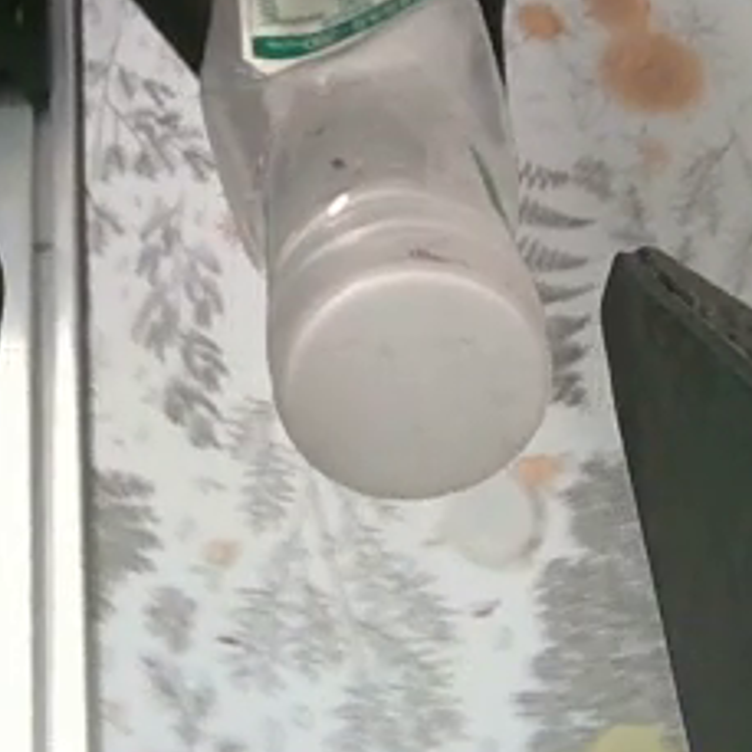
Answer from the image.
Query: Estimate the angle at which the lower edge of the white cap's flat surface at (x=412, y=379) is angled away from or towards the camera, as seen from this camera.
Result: away from the camera by 32 degrees
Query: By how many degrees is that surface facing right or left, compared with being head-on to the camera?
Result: right by 4 degrees
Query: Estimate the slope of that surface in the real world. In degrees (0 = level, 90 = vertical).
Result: 53 degrees
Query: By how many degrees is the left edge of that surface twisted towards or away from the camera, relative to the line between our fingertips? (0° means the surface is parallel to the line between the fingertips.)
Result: 0 degrees
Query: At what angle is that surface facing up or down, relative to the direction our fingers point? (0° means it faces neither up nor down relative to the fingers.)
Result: up by 29 degrees
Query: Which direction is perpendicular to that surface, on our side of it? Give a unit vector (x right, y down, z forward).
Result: x=0.03, y=0.53, z=-0.85
